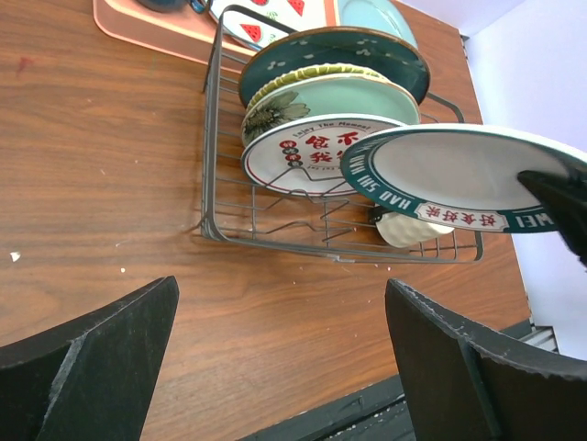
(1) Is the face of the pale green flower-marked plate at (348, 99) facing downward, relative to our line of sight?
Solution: yes
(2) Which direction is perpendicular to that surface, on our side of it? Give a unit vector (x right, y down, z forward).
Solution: x=-0.03, y=0.96, z=-0.29
